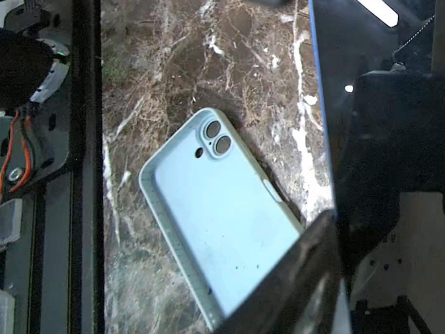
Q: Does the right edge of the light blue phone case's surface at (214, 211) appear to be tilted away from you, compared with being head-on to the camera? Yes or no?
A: no
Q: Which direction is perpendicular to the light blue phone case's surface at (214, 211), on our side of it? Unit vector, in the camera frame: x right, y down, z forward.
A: [-0.64, -0.14, -0.76]
